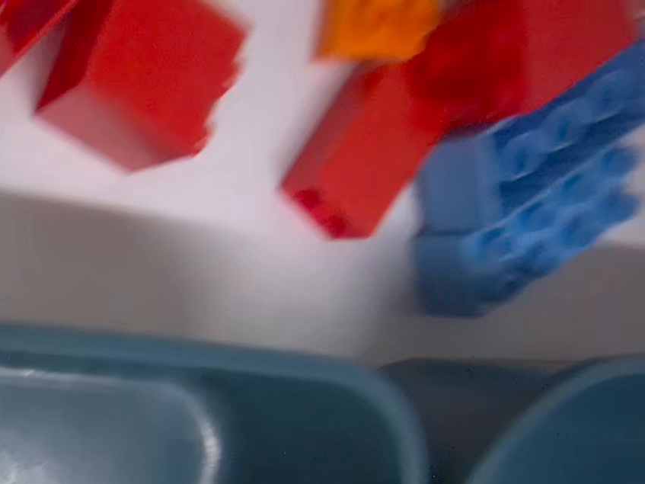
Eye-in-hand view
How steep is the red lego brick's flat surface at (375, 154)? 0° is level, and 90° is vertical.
1 degree
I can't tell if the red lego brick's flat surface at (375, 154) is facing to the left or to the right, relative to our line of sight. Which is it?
To the right
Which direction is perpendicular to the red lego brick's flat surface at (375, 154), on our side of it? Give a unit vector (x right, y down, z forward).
x=0.72, y=0.03, z=-0.69
